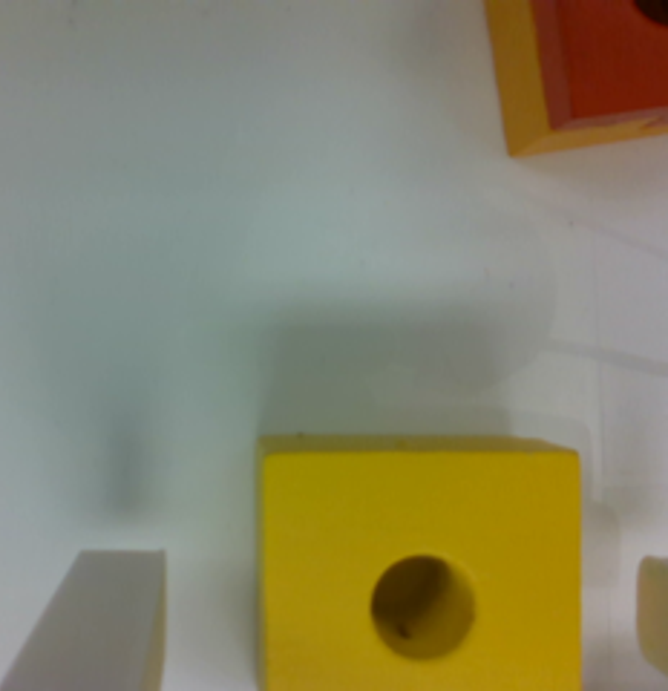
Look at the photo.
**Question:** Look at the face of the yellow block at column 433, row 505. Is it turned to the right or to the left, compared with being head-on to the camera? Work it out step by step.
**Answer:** Normal (right, down, forward): (0.13, 0.00, -0.99)
Result: right

